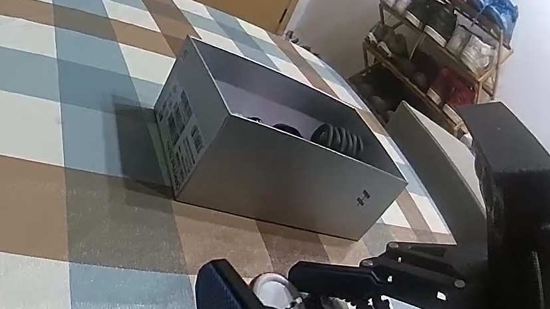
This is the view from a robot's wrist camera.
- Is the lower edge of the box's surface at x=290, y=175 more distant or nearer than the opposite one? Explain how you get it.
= Normal (right, down, forward): x=0.36, y=0.64, z=-0.68
Result: More distant
